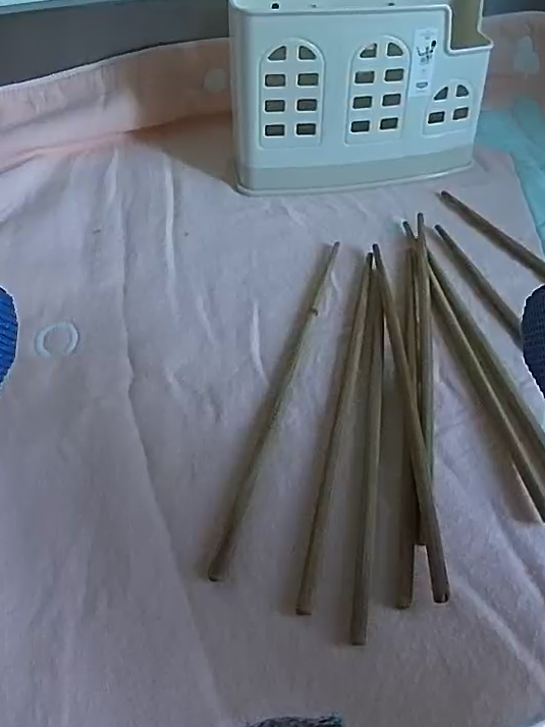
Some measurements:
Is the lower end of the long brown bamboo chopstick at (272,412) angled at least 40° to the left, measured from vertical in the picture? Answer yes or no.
no
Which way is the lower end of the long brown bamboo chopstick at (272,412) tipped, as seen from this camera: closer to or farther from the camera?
closer to the camera
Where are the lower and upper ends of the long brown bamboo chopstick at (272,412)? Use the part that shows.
(208,579) and (332,241)
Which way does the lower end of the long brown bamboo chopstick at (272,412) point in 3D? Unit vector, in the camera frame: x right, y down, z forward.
(-0.28, 0.75, -0.60)
